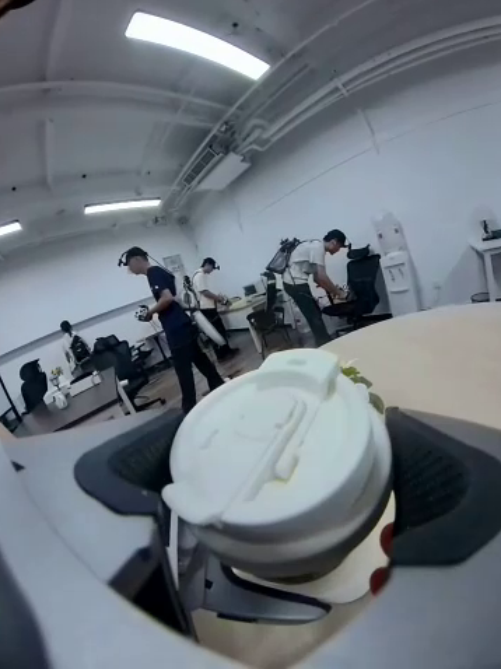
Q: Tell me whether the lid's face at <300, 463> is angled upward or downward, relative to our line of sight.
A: Upward.
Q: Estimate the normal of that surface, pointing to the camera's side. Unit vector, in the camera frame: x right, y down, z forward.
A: [-0.23, -0.84, -0.49]
